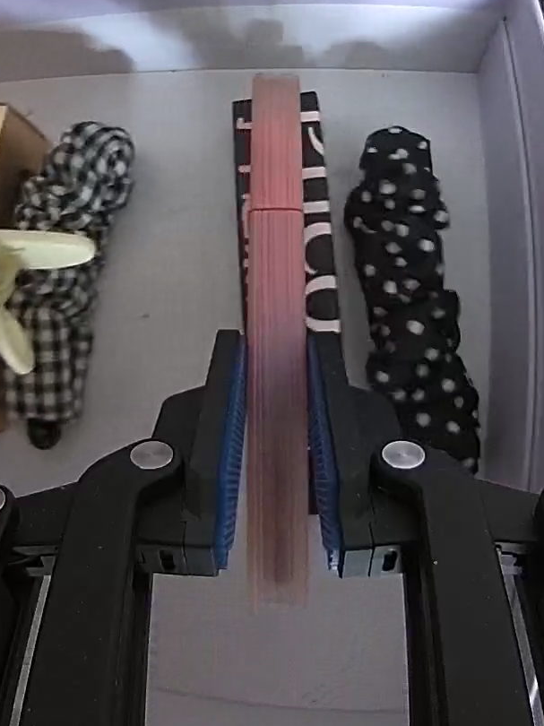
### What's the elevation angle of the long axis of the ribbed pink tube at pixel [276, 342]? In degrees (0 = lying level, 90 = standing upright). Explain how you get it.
Ends: upper [273, 75]; lower [279, 606]
Axis, lower to upper (right, down, forward): (-0.01, -1.00, 0.00)
Up: (-0.10, 0.00, -1.00)
Result: 0°

